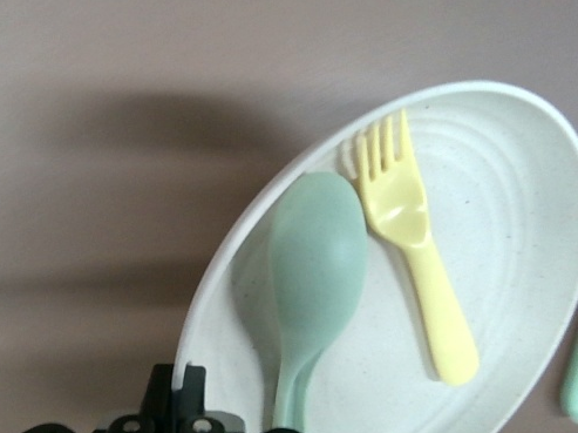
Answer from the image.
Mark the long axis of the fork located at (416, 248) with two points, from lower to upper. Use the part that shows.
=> (468, 382) and (368, 124)
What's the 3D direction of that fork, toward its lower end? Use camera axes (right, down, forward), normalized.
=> [0.41, 0.81, 0.42]
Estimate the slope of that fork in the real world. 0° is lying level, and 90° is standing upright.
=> 0 deg
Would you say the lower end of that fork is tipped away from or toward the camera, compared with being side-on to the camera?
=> away
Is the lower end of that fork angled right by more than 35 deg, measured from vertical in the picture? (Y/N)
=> N
